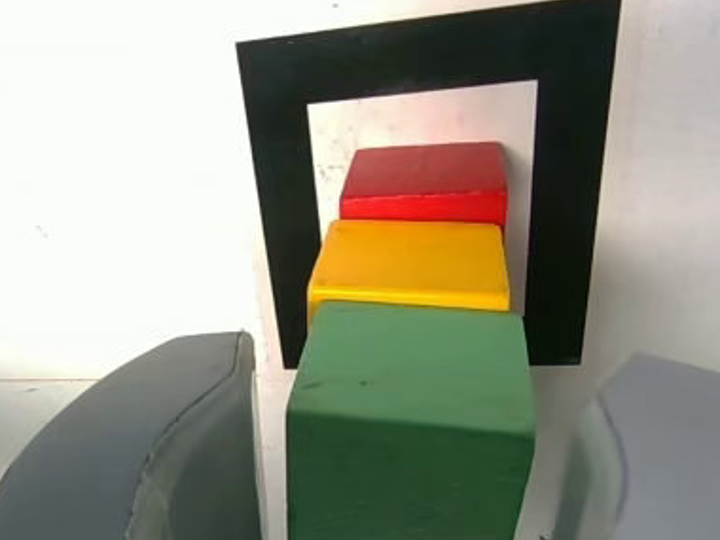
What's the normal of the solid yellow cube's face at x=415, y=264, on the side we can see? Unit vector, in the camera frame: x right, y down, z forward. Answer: x=-0.03, y=-0.92, z=-0.39
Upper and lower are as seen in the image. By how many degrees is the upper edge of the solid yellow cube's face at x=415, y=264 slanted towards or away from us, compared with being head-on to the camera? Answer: away from us by 67°
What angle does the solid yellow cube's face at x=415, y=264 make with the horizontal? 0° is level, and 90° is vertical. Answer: 88°
